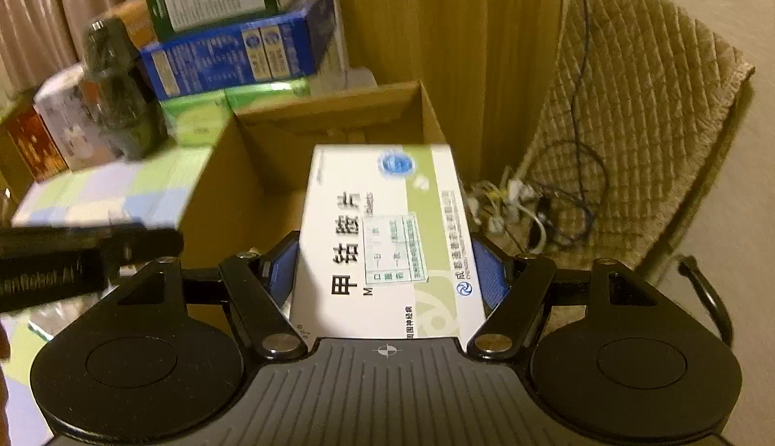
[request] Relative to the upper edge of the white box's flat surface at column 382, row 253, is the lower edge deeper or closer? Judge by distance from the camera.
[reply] Closer
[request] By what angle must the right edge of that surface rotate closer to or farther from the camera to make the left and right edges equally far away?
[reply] Turn it closer to the camera by 1 deg
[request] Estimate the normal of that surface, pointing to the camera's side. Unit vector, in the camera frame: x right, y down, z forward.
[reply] [0.02, -0.55, -0.83]
